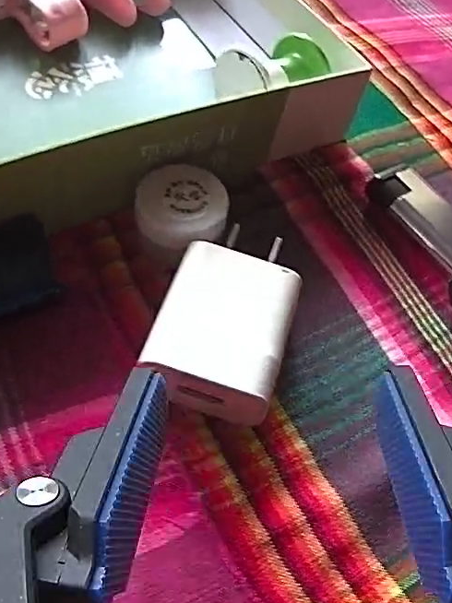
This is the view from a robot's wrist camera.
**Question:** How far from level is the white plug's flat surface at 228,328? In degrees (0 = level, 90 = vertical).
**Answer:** 0 degrees

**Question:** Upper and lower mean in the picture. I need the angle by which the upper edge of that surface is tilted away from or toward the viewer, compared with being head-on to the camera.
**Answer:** Away by 29 degrees

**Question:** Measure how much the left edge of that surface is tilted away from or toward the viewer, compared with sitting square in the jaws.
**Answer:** Toward by 9 degrees

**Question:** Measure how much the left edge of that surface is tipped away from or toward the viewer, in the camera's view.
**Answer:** Toward by 7 degrees

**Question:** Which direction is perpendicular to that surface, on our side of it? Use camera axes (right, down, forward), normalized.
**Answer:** (0.11, -0.52, -0.84)

